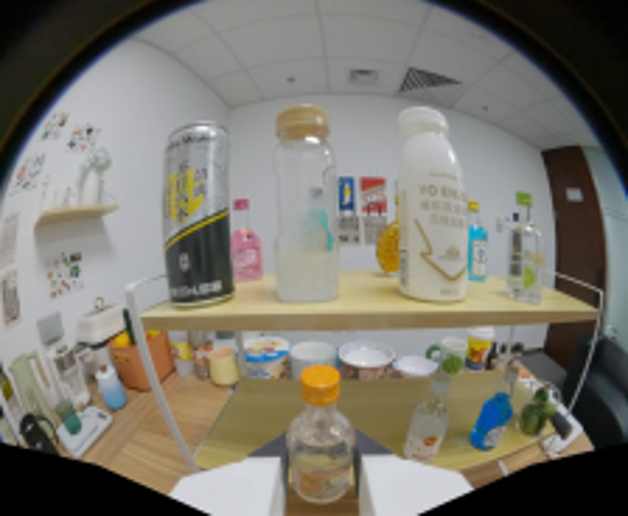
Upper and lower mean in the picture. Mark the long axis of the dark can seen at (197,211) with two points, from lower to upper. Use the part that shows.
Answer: (207,303) and (199,122)
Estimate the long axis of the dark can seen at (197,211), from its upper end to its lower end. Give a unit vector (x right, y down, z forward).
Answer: (0.07, 1.00, 0.06)
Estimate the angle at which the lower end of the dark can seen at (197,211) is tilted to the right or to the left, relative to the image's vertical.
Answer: 3° right.
